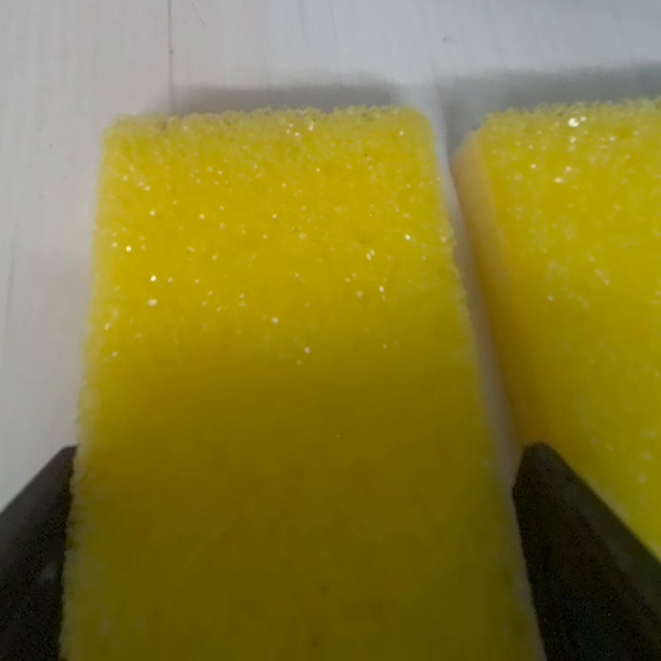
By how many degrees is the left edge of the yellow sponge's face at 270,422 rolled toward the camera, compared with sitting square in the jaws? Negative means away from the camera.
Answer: 3
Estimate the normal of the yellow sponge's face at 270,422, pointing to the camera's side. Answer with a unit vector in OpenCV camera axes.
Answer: (0.09, -0.18, -0.98)
